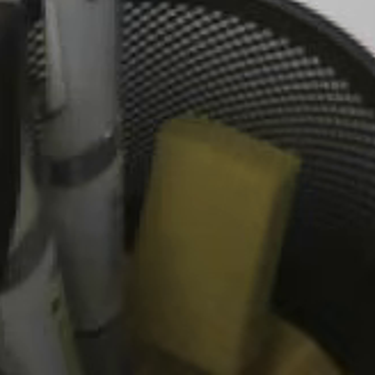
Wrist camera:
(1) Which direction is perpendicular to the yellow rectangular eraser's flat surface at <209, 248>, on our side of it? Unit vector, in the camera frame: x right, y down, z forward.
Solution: x=-0.37, y=0.53, z=-0.77
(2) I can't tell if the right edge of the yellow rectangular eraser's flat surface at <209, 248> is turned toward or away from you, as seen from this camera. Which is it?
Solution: toward
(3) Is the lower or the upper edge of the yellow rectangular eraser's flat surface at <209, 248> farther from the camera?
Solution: lower
